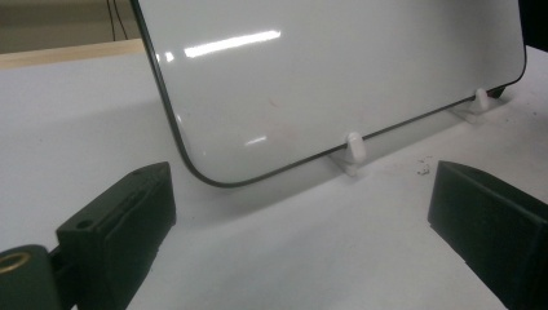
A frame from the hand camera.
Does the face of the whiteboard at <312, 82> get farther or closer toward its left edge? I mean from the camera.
Closer
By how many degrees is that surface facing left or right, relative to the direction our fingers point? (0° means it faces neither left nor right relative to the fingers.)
Right by 26 deg
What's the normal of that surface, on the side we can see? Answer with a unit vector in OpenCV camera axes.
x=0.42, y=0.01, z=-0.91
